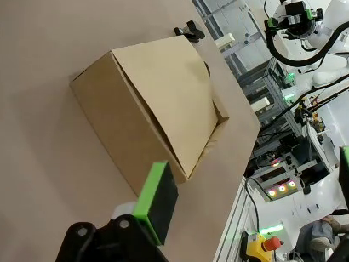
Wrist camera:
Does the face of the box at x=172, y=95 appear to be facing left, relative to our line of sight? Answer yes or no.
No
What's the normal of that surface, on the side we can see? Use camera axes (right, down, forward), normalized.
(0.78, -0.39, -0.49)
